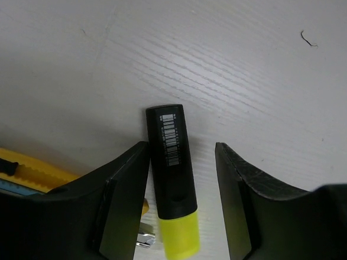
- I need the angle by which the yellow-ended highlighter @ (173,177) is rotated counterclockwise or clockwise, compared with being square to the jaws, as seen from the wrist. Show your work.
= Ends: upper (164,105); lower (183,259)
Axis, lower to upper (right, down, forward): x=-0.12, y=-0.97, z=-0.19
Fingers: x=0.04, y=-0.80, z=0.60
Result: 8 degrees CCW.
